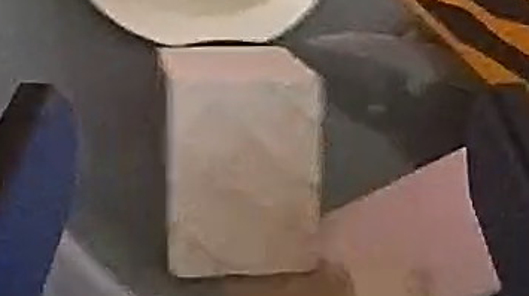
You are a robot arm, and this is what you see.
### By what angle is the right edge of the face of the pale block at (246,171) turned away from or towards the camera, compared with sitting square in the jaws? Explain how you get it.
Normal (right, down, forward): (0.14, 0.07, -0.99)
Line between the fingertips: (1.00, 0.00, 0.00)
Result: away from the camera by 8°

